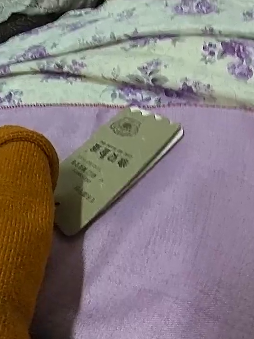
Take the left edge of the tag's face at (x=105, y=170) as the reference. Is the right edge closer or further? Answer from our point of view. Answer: closer
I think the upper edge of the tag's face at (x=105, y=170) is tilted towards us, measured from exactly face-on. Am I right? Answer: nope
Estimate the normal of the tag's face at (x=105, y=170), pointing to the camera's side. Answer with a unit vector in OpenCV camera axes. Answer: [-0.29, -0.69, -0.67]
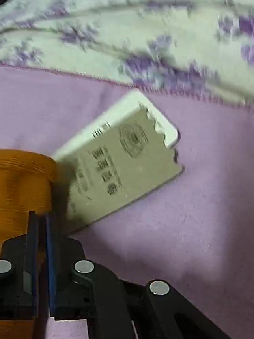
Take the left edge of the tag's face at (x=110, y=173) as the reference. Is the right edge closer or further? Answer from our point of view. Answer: closer
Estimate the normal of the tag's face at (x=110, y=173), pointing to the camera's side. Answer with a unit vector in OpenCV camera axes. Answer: [-0.33, -0.34, -0.88]
